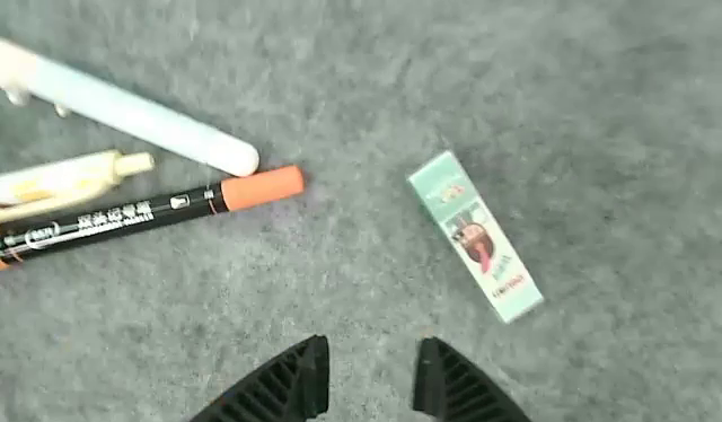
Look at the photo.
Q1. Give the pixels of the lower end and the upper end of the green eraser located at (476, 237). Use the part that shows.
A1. (525, 312) and (427, 162)

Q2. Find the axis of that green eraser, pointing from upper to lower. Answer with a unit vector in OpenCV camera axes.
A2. (0.57, 0.82, 0.06)

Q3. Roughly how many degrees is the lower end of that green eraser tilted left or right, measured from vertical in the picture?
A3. Right by 33 degrees.

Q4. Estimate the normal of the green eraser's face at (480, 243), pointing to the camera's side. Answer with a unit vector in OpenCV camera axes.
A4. (0.00, 0.06, -1.00)

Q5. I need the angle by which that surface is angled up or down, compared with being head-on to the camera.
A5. Down by 8 degrees.

